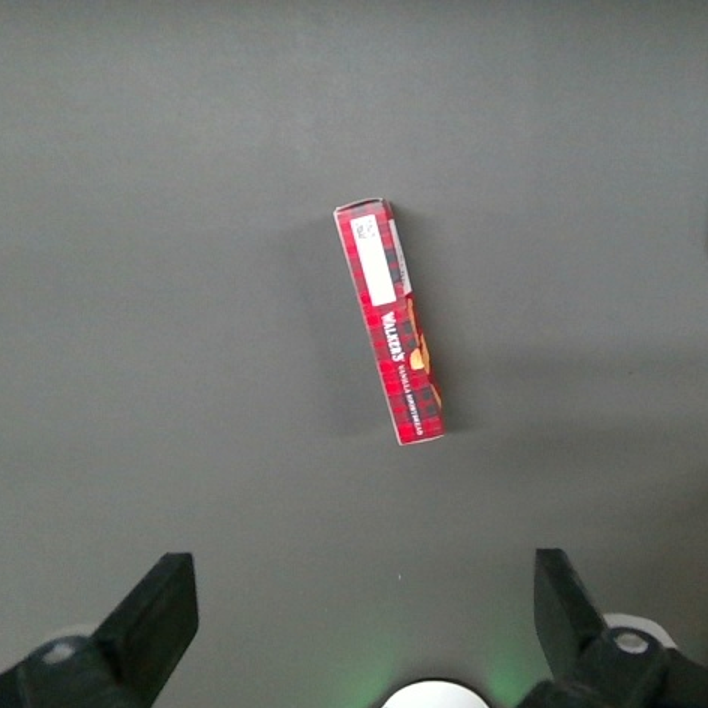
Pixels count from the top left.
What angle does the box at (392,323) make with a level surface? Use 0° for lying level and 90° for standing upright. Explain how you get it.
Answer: Ends: upper (360,201); lower (423,441)
Axis, lower to upper (right, down, forward): (-0.27, -0.95, -0.18)
Up: (-0.15, 0.24, -0.96)
Result: 1 deg
